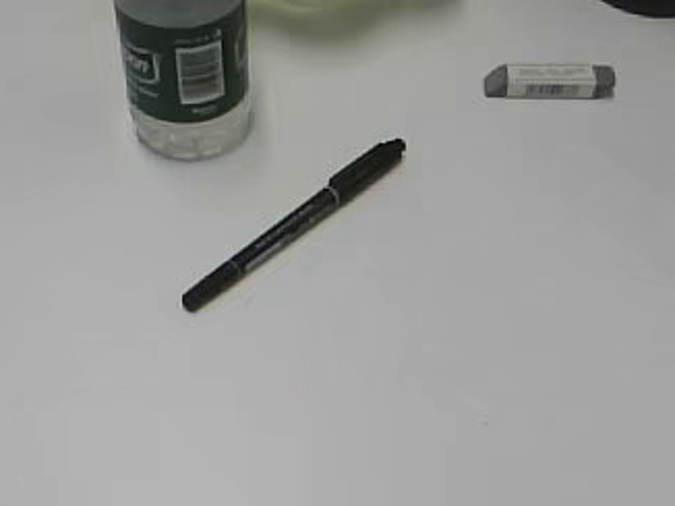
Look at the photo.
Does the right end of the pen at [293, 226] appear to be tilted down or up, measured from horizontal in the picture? up
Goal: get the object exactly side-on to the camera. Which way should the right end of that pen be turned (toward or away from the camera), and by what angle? turn it 28 degrees toward the camera
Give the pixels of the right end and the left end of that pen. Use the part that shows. [404, 143] and [184, 307]
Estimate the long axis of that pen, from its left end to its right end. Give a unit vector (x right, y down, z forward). x=0.69, y=-0.54, z=0.48
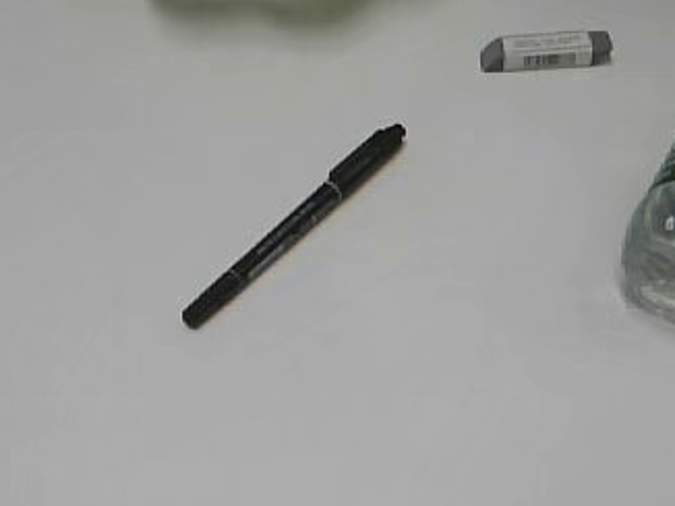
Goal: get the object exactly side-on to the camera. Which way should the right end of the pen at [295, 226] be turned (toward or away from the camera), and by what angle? turn it 25 degrees toward the camera
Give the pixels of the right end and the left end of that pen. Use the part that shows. [403, 127] and [185, 325]
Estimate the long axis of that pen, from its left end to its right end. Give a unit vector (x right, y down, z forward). x=0.65, y=-0.62, z=0.43
